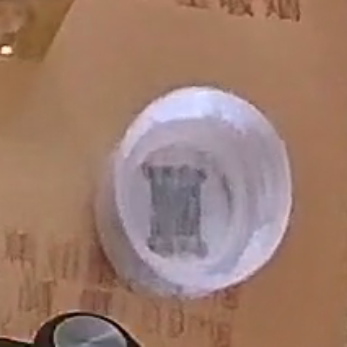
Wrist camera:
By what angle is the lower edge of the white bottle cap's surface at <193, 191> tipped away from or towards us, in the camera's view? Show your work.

Normal (right, down, forward): [0.31, -0.11, -0.94]
Result: 6 deg towards.

